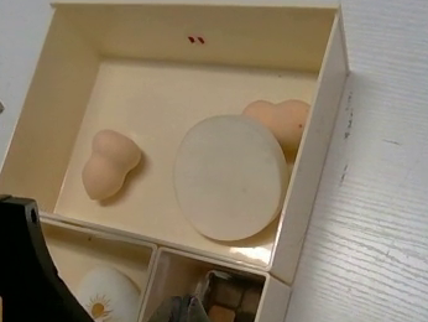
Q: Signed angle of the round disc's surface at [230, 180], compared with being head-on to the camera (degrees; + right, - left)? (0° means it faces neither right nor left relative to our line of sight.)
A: -30
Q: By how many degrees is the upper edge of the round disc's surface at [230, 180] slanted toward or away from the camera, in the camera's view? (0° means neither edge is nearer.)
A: 3° toward
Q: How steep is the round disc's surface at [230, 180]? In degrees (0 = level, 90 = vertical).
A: 23°
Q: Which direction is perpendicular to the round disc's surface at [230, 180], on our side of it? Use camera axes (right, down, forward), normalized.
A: x=-0.52, y=0.01, z=-0.85
